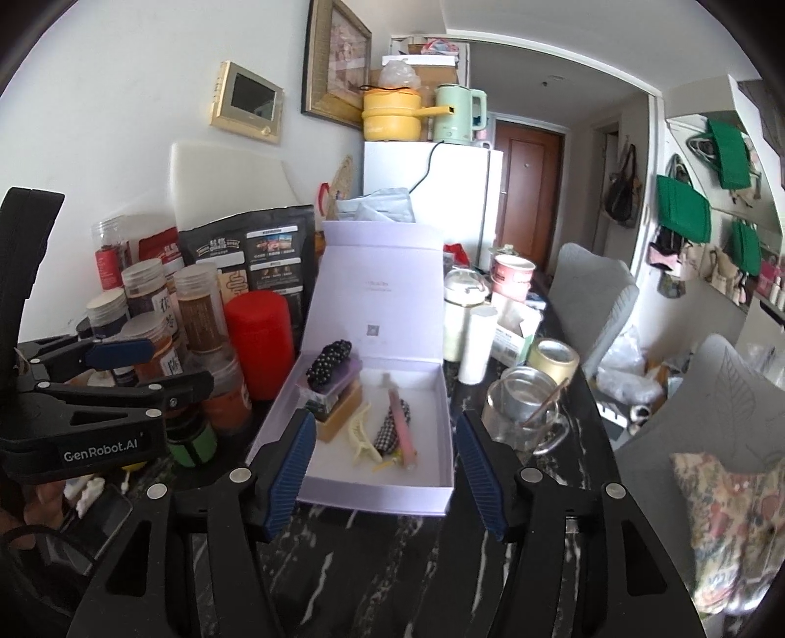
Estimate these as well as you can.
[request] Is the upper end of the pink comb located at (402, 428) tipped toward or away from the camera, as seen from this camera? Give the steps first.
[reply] Ends: upper (391, 388); lower (412, 468)
Axis, lower to upper (right, down, forward): (-0.18, -0.47, 0.86)
Result: Away.
